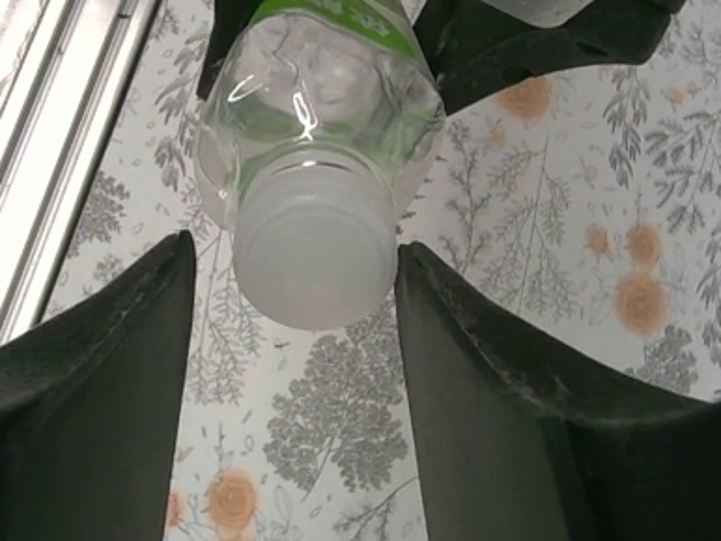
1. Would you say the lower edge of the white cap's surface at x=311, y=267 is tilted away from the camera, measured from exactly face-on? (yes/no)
Yes.
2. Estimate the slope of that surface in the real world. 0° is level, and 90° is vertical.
38 degrees.
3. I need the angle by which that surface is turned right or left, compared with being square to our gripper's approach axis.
0 degrees.
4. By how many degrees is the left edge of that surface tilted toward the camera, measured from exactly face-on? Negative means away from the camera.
1
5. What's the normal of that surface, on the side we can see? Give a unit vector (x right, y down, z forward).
[0.07, 0.54, -0.84]
